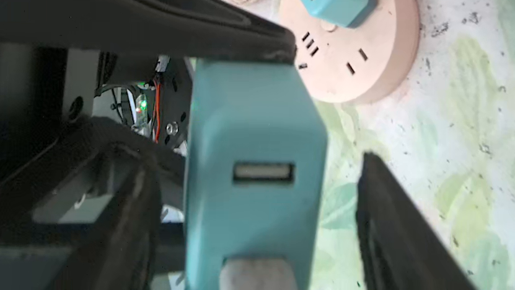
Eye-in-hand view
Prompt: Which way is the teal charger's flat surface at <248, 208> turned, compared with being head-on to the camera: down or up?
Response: Down

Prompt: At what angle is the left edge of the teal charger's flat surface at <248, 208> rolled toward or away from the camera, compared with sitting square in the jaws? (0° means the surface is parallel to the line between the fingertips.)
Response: 7 degrees toward

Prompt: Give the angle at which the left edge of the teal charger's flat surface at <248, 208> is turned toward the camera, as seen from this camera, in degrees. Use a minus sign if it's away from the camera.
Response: 8

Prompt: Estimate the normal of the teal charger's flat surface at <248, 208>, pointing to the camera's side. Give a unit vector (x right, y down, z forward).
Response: (0.13, 0.50, -0.86)

